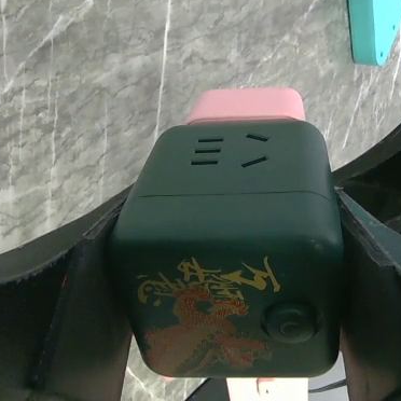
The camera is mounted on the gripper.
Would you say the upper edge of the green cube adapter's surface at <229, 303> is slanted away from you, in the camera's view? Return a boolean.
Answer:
False
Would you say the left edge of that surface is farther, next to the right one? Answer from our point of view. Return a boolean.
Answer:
True
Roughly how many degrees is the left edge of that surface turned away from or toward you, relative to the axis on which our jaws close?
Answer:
3 deg away.
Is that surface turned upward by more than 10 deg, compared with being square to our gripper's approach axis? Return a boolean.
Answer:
True
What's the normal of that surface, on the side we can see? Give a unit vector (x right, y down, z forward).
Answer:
(-0.17, 0.52, -0.84)
